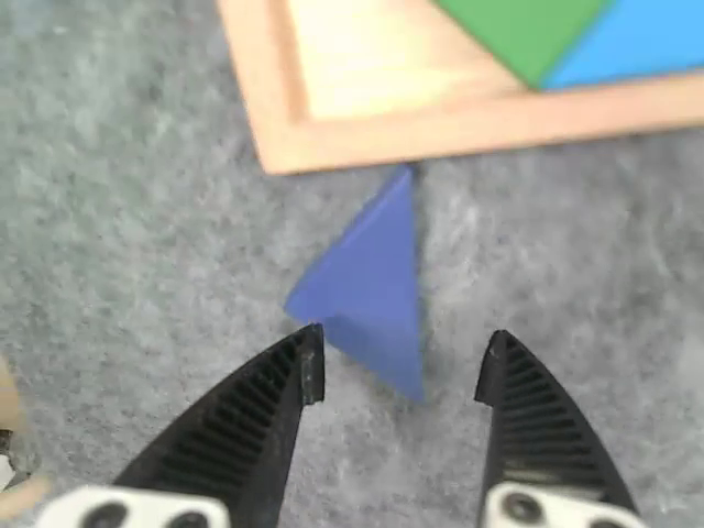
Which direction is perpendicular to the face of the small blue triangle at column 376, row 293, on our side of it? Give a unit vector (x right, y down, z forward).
(-0.09, 0.42, -0.90)

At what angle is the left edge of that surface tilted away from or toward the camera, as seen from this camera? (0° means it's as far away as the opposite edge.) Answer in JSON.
{"direction": "away", "degrees": 3}

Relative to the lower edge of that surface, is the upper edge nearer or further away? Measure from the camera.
nearer

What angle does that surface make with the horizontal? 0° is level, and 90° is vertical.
5 deg

